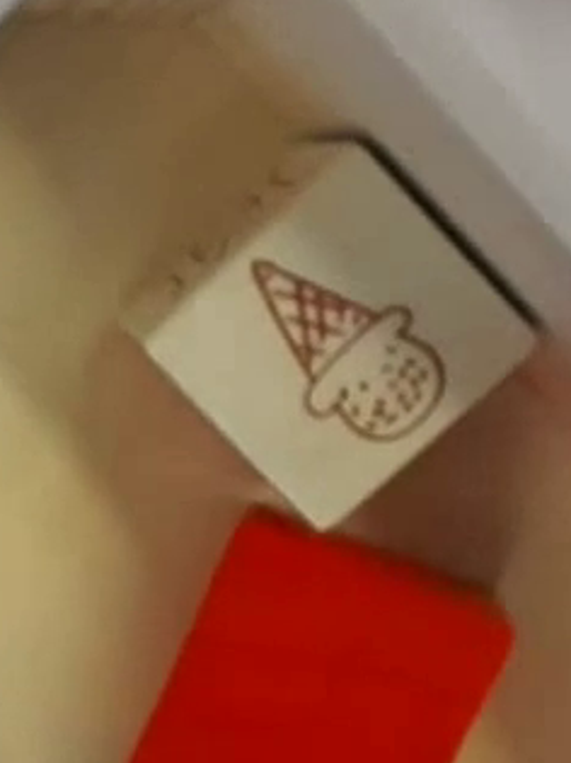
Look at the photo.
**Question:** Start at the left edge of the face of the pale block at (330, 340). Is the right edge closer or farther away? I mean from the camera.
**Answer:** farther away

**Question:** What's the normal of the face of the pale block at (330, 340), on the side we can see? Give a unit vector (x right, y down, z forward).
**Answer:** (0.23, 0.13, -0.96)

